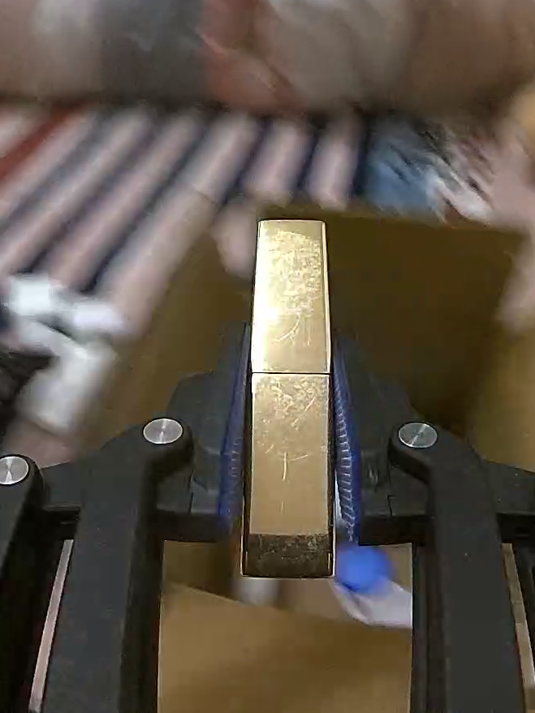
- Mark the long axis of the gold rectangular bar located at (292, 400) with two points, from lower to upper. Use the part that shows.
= (289, 577) and (293, 220)
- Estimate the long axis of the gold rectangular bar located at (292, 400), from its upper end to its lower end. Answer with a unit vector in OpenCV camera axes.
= x=-0.03, y=0.91, z=-0.42
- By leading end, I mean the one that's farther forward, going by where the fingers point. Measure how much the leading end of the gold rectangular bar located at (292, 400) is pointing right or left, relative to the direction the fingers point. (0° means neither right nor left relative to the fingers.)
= Right by 1°
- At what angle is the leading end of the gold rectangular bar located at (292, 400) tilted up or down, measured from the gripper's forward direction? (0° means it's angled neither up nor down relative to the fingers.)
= Up by 34°
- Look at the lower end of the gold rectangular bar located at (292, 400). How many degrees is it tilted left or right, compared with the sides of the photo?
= Left by 1°
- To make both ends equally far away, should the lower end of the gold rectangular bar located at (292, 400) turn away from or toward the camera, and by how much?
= Turn it away from the camera by 23°
